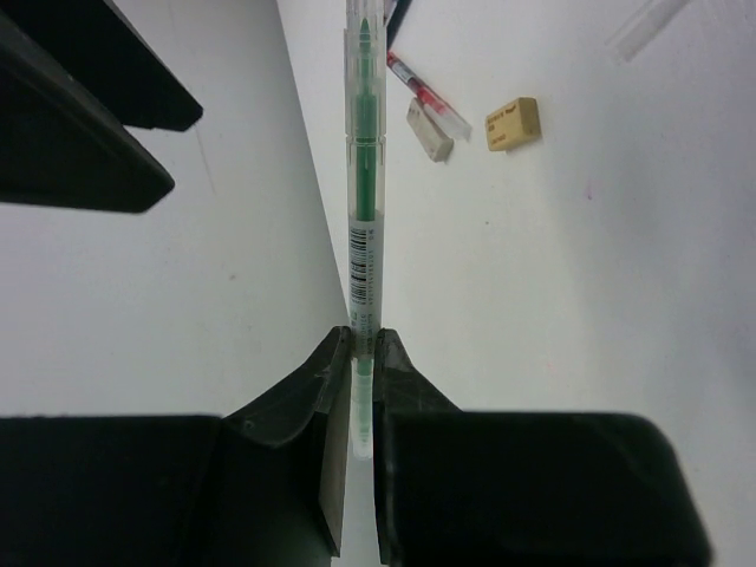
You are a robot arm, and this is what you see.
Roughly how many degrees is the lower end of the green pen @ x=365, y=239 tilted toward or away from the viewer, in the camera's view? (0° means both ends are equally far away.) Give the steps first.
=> Ends: lower x=363, y=457; upper x=367, y=0
Axis, upper to lower (right, down, forward): (-0.02, 0.86, 0.50)
Result: 31 degrees away
